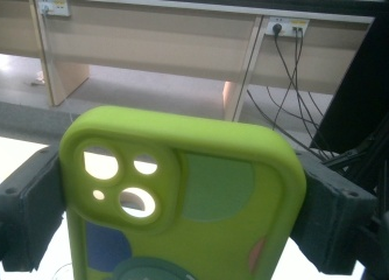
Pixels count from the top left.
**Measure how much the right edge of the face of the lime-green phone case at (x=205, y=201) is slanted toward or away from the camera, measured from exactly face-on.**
3 deg away

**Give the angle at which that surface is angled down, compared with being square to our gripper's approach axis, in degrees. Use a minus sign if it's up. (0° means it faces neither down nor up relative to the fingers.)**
3

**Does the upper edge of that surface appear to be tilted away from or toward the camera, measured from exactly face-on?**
Toward

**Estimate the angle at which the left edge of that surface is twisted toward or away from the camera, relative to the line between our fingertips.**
10 deg away

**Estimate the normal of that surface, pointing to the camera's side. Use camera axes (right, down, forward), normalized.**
x=0.02, y=0.33, z=-0.94

